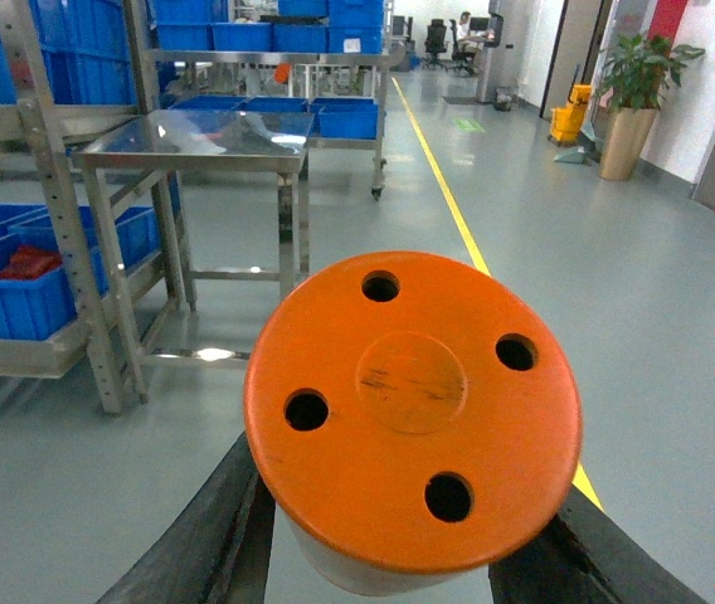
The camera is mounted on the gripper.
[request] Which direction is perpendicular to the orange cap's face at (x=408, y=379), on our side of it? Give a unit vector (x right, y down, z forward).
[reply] (0.06, -0.15, -0.99)
